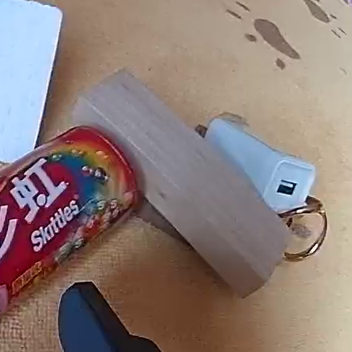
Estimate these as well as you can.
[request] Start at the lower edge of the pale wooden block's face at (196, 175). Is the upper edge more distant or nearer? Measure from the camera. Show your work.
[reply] Normal (right, down, forward): (0.50, -0.57, -0.65)
Result: More distant
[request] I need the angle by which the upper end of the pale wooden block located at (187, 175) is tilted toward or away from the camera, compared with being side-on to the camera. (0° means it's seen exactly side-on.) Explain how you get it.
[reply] Ends: upper (94, 79); lower (271, 276)
Axis, lower to upper (right, down, forward): (-0.70, -0.72, 0.06)
Result: 3 degrees away from the camera
